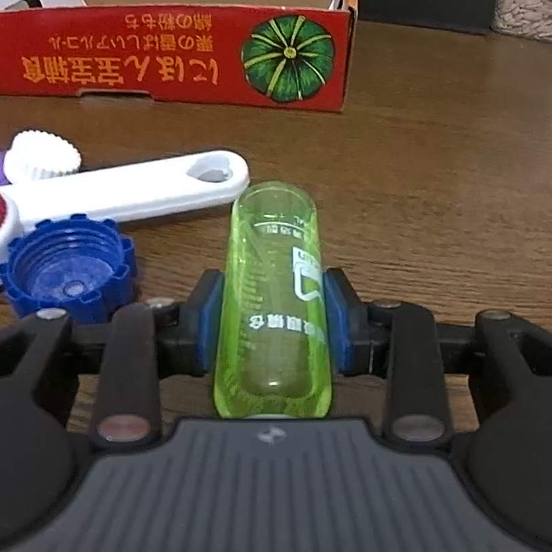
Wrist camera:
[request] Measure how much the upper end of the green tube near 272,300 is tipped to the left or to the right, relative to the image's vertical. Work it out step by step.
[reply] Ends: upper 276,182; lower 269,418
Result: 2 deg to the right
